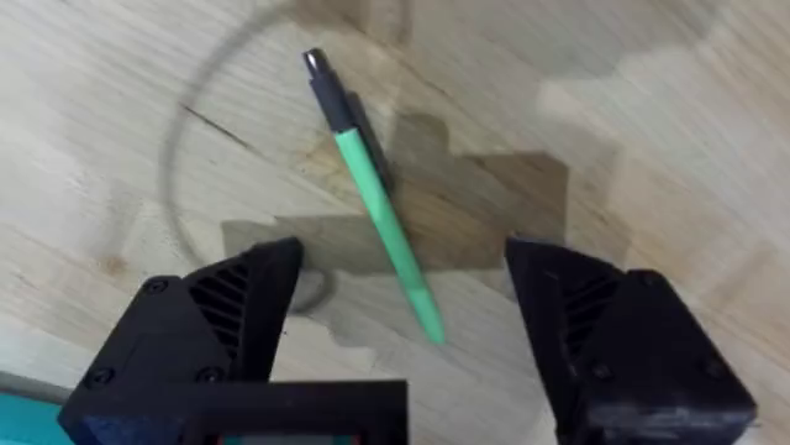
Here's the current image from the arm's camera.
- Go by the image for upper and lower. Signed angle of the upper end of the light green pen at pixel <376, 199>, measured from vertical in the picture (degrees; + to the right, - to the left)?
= -24
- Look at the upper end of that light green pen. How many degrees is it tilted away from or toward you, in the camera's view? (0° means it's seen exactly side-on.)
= toward me by 21 degrees
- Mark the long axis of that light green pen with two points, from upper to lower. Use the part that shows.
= <310, 50> and <440, 343>
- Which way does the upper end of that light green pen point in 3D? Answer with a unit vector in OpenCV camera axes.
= x=-0.37, y=-0.85, z=-0.37
